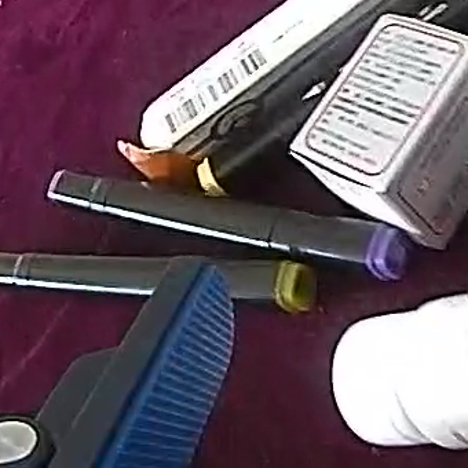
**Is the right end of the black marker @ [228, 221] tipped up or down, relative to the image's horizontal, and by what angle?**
Down by 11 degrees

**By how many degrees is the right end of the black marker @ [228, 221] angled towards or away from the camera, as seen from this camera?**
Towards by 45 degrees

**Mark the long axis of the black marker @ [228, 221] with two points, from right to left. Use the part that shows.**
[409, 252] and [50, 183]

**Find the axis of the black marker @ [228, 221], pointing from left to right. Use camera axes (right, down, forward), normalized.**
x=0.73, y=0.14, z=-0.67

